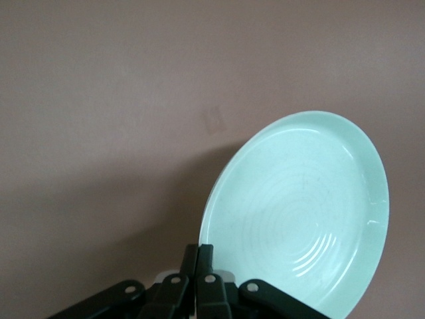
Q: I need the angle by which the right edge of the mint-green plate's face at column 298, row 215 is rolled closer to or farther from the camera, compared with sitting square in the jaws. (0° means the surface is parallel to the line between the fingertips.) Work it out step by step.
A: Normal (right, down, forward): x=0.36, y=0.12, z=-0.93
Line between the fingertips: x=1.00, y=-0.02, z=-0.01
Result: 21 degrees farther
